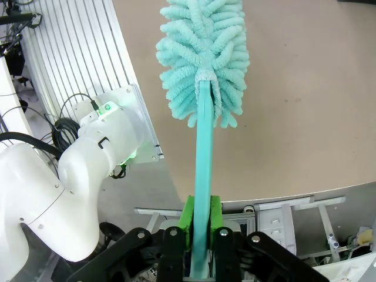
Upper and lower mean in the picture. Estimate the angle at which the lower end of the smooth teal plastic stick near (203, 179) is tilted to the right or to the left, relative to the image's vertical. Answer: 3° left
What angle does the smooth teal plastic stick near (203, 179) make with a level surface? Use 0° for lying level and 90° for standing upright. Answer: 33°
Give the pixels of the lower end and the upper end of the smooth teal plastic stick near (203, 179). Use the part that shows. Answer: (197, 278) and (206, 80)
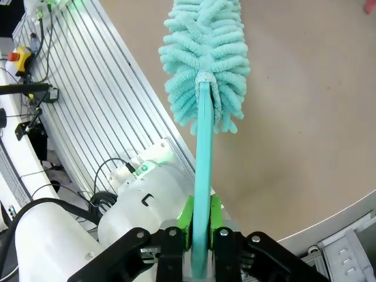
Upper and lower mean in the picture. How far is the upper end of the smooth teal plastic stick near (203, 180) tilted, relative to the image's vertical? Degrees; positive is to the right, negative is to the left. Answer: 3
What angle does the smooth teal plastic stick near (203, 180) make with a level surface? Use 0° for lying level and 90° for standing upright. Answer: 24°
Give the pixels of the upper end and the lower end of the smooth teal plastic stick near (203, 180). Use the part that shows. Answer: (206, 82) and (197, 278)
